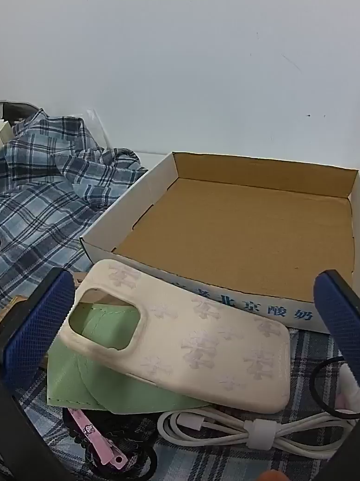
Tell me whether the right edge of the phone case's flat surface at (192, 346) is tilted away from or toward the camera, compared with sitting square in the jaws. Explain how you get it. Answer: Normal (right, down, forward): [0.29, -0.68, -0.67]
Line between the fingertips: [1.00, 0.01, -0.04]
Result: Away.
